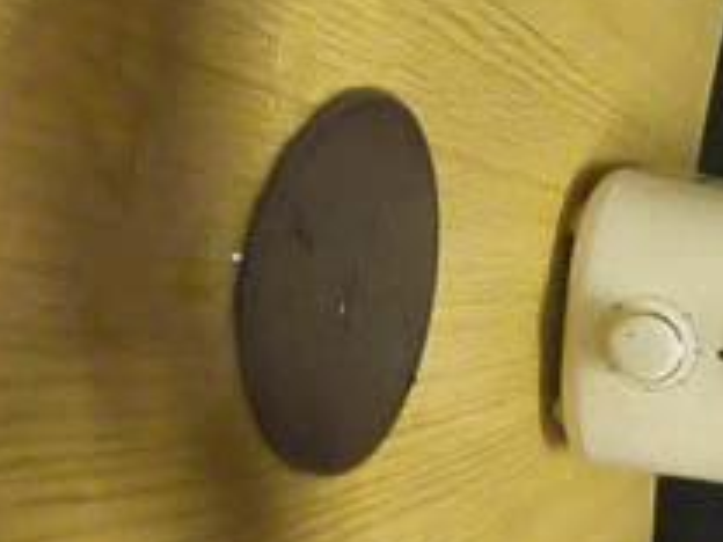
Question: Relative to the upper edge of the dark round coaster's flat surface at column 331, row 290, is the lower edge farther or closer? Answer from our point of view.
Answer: Farther.

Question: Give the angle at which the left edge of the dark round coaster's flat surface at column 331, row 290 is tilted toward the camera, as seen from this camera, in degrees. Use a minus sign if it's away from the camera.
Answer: 60

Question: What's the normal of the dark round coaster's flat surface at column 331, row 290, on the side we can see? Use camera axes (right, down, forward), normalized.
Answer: [0.87, 0.13, -0.48]

